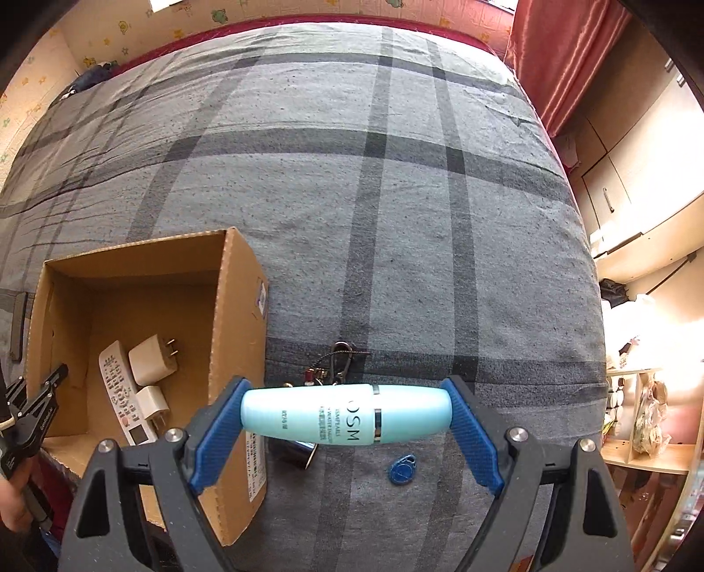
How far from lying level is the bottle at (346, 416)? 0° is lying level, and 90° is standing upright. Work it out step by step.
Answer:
Ends: right (451, 409); left (240, 411)
Axis, left to right (right, down, forward): x=1.00, y=-0.01, z=0.02
Up: x=0.04, y=-0.31, z=-0.95
Result: 1 degree
